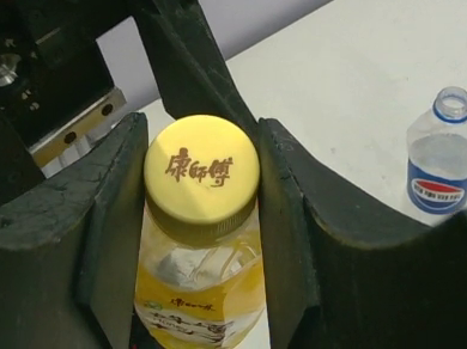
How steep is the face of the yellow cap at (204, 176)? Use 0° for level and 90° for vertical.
18 deg
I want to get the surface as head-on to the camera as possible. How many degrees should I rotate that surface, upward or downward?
turn it 24 deg down
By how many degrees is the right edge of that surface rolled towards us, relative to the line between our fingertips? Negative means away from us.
-5
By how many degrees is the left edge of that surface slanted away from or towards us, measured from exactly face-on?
5 deg towards
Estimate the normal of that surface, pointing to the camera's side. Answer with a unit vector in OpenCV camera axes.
(0.12, -0.41, -0.90)
